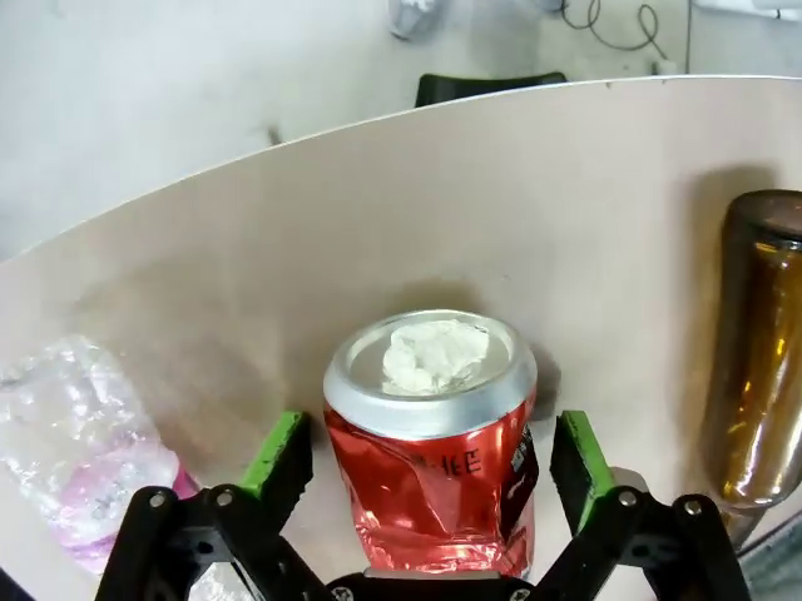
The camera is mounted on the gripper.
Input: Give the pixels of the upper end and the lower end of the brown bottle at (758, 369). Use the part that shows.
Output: (752, 191) and (729, 544)
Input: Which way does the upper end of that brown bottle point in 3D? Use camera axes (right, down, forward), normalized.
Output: (-0.29, -0.92, -0.27)
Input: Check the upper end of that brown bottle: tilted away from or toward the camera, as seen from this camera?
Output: toward
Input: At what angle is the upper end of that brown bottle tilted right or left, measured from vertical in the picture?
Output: right by 4°
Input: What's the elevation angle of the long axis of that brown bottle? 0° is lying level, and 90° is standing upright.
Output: 9°
